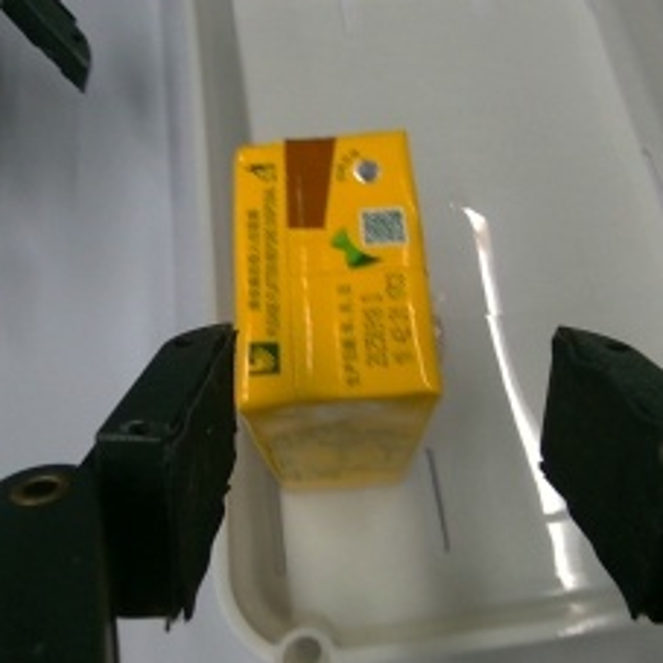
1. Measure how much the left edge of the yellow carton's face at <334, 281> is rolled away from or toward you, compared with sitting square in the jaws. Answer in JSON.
{"direction": "away", "degrees": 1}
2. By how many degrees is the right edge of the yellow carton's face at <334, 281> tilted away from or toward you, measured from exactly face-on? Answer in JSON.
{"direction": "none", "degrees": 0}
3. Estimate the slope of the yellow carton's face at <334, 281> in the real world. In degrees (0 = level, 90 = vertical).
1 deg.
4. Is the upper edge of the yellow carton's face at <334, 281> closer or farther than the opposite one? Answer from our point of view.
Farther.
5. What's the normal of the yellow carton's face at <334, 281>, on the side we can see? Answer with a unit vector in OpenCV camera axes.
(-0.01, -0.38, -0.93)
